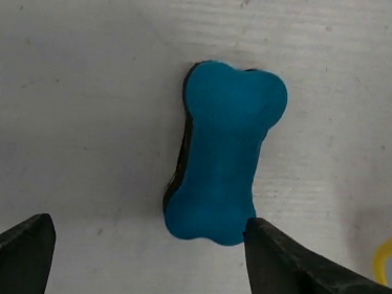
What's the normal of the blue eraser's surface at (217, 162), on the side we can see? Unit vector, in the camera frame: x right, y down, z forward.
x=0.05, y=0.19, z=-0.98

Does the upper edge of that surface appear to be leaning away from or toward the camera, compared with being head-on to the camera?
Toward

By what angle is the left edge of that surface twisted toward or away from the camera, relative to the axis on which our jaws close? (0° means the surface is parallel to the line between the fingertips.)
Away by 1°

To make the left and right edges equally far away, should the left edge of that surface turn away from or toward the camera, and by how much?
Turn it away from the camera by 6°

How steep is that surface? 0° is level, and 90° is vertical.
4°

